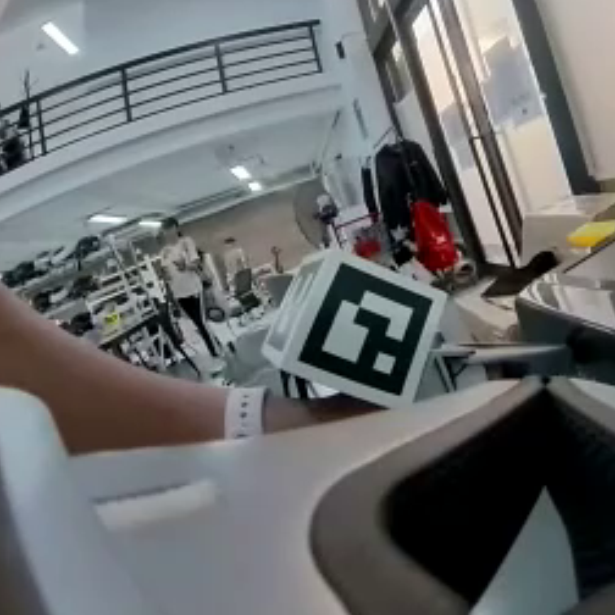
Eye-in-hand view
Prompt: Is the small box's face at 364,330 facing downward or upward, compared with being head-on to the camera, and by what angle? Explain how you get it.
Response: Normal (right, down, forward): [-0.03, -0.14, -0.99]
Result: up by 5 deg

